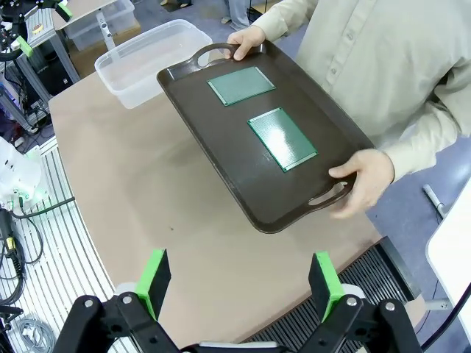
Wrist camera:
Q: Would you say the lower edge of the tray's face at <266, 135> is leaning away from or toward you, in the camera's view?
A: Toward
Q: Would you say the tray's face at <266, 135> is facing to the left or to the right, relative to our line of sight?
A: Right
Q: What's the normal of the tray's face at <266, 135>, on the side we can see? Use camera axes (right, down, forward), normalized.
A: x=0.09, y=-0.43, z=-0.90
